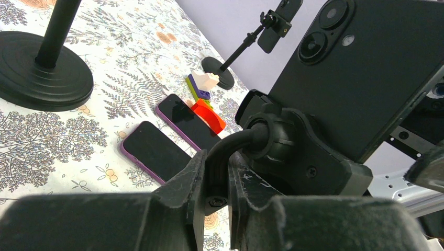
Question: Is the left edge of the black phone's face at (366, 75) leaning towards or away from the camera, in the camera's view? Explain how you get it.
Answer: Normal (right, down, forward): (-0.81, -0.12, -0.57)
Result: Away from the camera.

